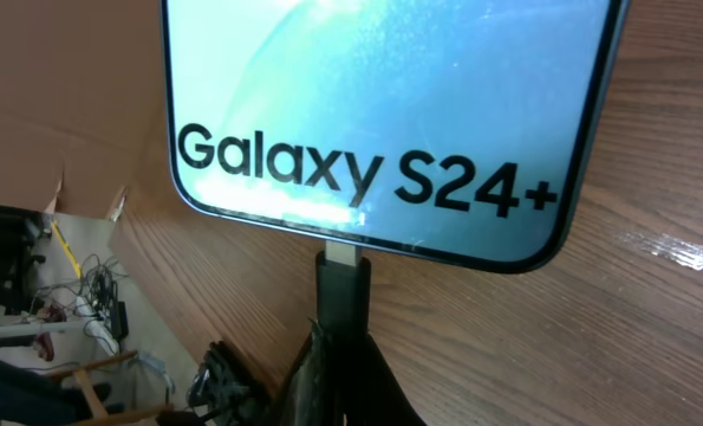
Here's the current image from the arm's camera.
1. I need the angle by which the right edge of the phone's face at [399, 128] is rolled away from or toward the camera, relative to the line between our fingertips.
14 degrees toward the camera
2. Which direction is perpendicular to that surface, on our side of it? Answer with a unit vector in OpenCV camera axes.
(-0.25, 0.26, -0.93)
